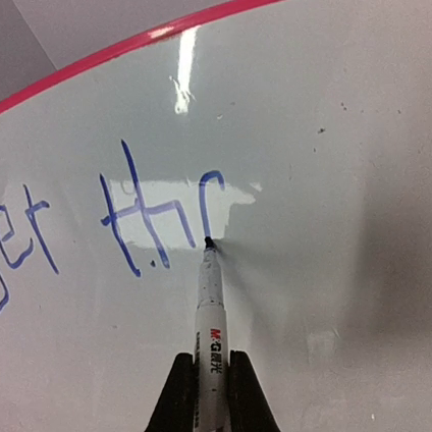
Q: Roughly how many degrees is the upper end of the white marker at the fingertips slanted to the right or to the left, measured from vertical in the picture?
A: 1° left
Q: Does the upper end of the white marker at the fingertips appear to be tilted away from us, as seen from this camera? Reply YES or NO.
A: YES
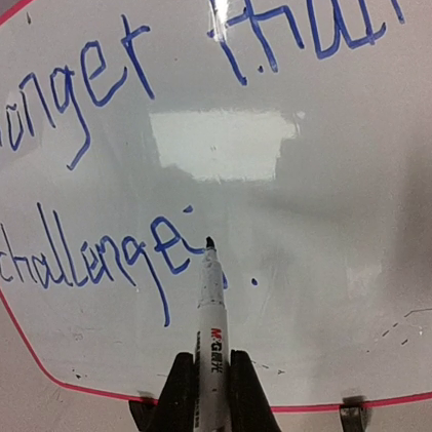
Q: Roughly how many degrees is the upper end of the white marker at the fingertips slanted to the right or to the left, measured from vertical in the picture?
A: 0°
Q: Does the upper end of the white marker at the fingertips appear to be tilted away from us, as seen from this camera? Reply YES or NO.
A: YES
